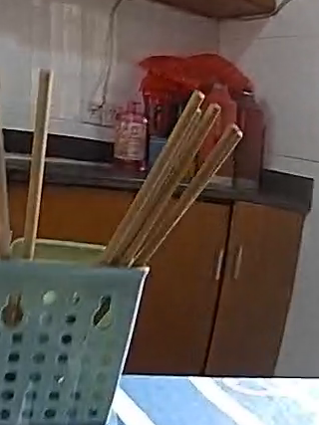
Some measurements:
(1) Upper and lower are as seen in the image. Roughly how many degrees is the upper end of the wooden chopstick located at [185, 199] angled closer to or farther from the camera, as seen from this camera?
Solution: 5° closer.
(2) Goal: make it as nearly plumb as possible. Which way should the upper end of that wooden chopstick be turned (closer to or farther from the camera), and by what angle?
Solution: Turn it 2° farther from the camera.
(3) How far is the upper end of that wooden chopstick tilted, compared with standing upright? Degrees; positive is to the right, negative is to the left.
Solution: 32
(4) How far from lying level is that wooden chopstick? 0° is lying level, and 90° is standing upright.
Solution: 58°.
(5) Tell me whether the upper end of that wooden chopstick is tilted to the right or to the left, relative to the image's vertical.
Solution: Right.
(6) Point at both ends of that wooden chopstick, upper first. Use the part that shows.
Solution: [239, 129] and [128, 267]
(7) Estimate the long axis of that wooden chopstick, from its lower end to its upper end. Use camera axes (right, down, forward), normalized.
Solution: (0.65, -0.75, -0.12)
